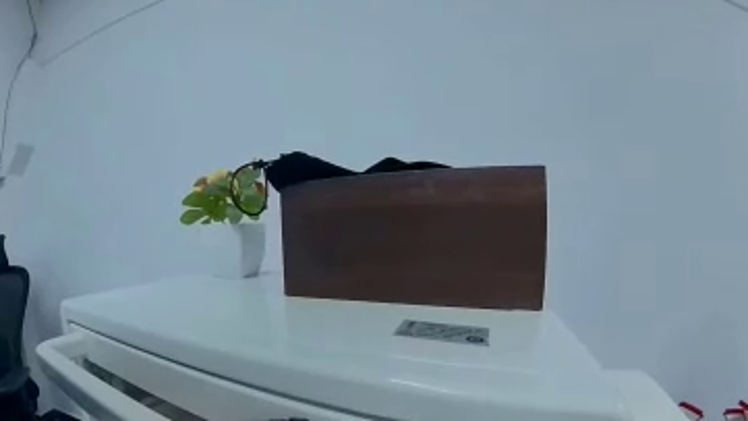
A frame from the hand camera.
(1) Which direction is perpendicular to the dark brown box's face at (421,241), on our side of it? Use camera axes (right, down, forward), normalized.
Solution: [-0.23, -0.08, -0.97]
